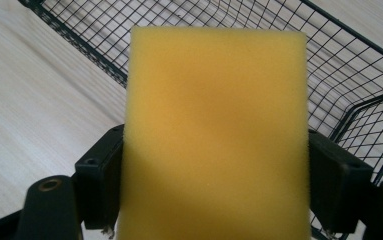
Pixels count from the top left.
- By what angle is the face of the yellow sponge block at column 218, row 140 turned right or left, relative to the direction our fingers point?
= 0 degrees.
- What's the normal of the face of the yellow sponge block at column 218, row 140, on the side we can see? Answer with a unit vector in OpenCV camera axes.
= x=0.02, y=-0.05, z=-1.00
